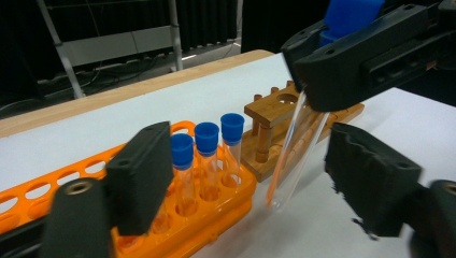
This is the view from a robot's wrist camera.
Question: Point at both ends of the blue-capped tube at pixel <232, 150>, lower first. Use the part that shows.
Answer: <231, 187> and <233, 113>

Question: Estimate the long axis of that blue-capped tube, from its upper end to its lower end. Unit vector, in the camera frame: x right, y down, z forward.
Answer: x=-0.01, y=0.75, z=0.67

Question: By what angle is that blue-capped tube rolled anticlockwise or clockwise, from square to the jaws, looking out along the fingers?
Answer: 0°.

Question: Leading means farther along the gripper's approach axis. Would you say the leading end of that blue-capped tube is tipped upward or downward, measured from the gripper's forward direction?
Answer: Down.

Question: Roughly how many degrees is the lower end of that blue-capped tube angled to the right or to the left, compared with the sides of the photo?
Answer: 2° left.

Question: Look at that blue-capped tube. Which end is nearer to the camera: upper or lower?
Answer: Upper.

